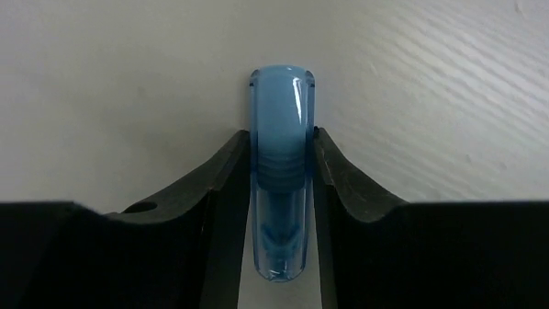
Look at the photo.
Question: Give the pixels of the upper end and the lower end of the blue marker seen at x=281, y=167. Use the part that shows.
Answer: x=279, y=65 and x=283, y=281

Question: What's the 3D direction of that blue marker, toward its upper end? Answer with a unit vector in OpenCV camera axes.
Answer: x=-0.02, y=-0.97, z=-0.25

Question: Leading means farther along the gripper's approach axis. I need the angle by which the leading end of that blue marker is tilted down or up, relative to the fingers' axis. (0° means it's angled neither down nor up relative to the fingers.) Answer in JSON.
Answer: {"direction": "up", "degrees": 45}

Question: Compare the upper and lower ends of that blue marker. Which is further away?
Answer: Lower.

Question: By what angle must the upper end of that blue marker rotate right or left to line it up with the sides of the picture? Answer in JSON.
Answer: {"turn": "right", "degrees": 1}

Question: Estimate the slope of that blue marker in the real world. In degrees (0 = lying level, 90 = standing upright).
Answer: 6°.

